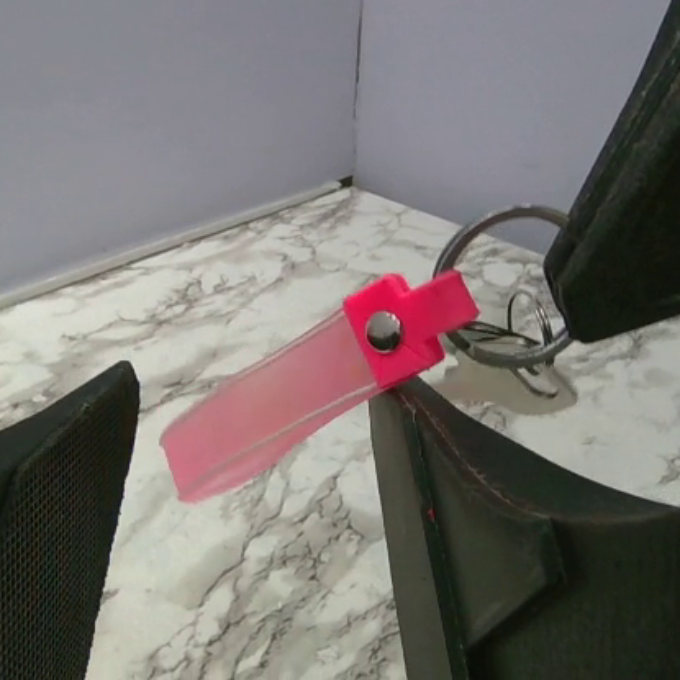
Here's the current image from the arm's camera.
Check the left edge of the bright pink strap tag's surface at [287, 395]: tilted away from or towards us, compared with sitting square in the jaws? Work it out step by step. Normal (right, down, forward): x=-0.53, y=0.12, z=-0.84
Line between the fingertips: x=1.00, y=-0.01, z=0.09
Result: Away.
